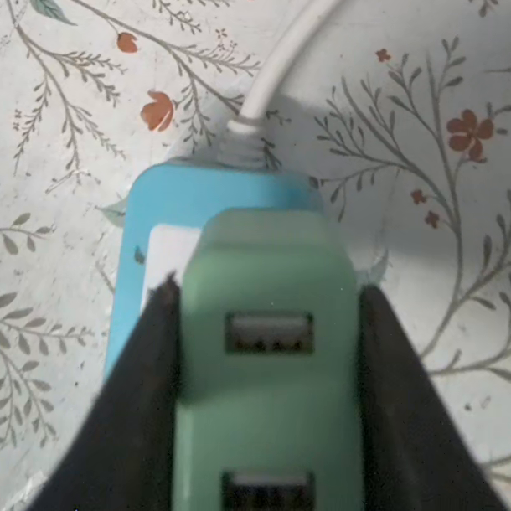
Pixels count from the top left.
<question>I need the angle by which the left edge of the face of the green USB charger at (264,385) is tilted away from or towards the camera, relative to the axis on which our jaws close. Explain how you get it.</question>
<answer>Normal (right, down, forward): (-0.02, 0.23, -0.97)
Line between the fingertips: (1.00, 0.00, -0.02)
Result: 0 degrees</answer>
